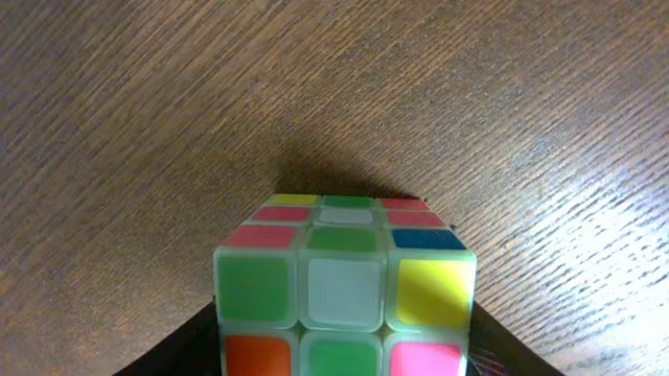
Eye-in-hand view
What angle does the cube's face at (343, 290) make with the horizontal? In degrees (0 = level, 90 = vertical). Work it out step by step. Normal (right, down, forward): [-0.04, 0.15, -0.99]
Up: [-0.04, 0.19, -0.98]
Result: 3°
